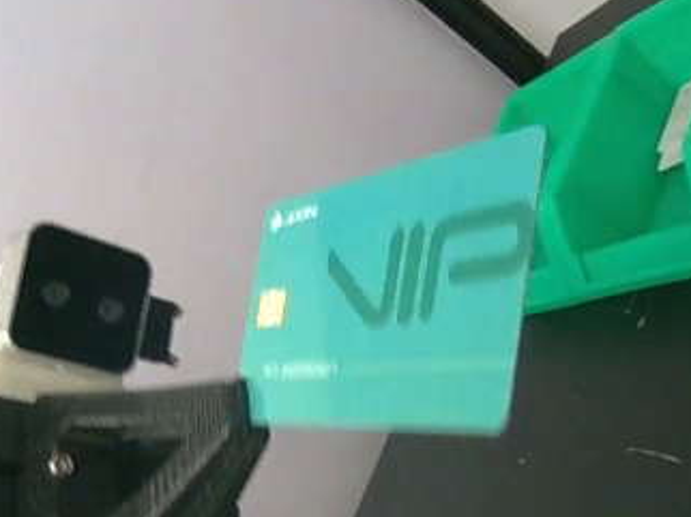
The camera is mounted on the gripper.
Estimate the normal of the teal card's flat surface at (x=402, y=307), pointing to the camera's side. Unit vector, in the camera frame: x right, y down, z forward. [-0.75, -0.30, -0.59]
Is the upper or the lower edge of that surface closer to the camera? lower
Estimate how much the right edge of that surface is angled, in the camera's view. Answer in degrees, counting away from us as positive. -47
